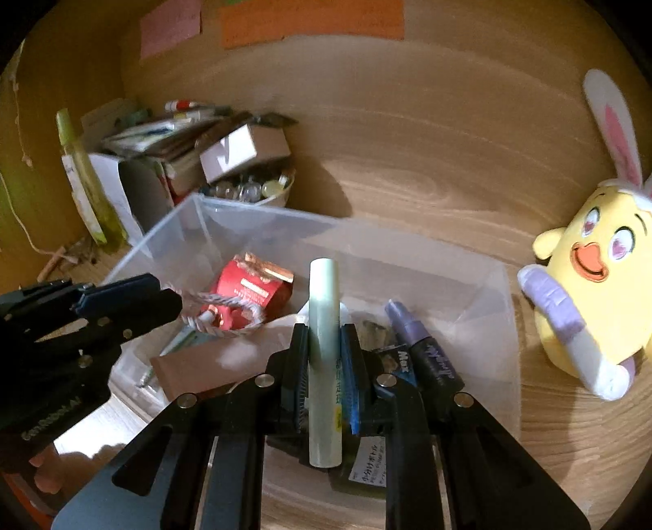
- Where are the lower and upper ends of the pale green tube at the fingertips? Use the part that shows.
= [325, 467] and [322, 258]
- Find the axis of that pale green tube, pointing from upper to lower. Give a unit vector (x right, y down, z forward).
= x=0.02, y=0.88, z=-0.48
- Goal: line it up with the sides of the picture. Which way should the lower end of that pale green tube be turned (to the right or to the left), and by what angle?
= Turn it 1 degree to the left
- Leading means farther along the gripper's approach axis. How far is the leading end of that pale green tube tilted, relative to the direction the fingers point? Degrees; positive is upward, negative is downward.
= 48
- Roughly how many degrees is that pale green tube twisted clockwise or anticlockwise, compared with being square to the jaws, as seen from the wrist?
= 1 degree anticlockwise
